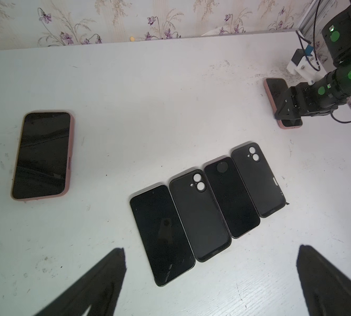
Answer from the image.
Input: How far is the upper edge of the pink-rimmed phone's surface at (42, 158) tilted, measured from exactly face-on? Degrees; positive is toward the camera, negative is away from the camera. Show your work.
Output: Normal (right, down, forward): [0.06, -0.33, -0.94]
Result: -22
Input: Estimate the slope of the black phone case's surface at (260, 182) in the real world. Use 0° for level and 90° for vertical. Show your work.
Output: Normal (right, down, forward): [0.07, -0.35, -0.93]
Up: [0.05, -0.35, -0.93]
Result: 1°
